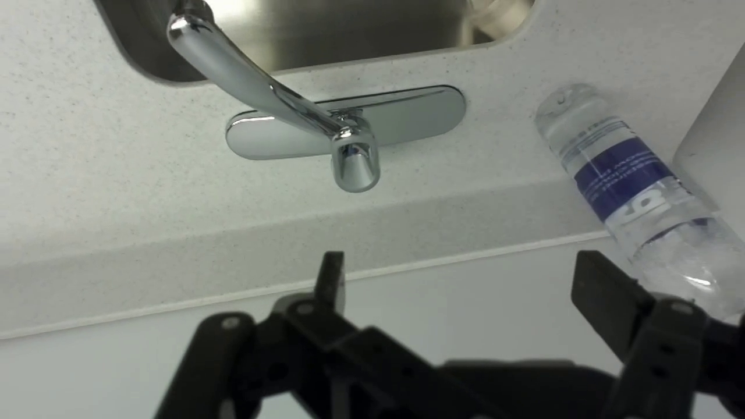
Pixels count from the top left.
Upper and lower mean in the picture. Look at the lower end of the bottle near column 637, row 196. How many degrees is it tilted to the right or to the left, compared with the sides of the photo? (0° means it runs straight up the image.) 39° to the right
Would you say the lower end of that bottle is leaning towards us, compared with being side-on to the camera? Yep
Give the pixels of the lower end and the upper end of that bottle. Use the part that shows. column 738, row 320 and column 552, row 92
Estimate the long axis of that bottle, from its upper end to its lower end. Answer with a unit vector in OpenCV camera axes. x=0.19, y=0.74, z=-0.65
